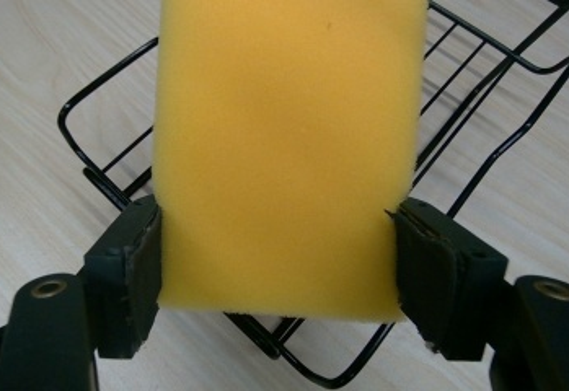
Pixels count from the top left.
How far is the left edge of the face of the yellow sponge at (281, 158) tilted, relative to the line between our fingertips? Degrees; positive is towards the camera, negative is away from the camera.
-3
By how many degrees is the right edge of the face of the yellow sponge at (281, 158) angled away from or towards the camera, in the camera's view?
3 degrees away
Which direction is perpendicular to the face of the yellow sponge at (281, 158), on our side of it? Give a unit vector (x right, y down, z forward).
[0.07, 0.08, -0.99]
